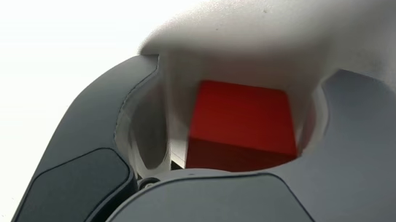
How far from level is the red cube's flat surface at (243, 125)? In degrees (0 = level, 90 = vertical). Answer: 89 degrees
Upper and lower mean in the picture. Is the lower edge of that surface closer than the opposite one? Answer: yes
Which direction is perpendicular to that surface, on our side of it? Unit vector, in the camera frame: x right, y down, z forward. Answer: (0.04, -0.74, -0.68)
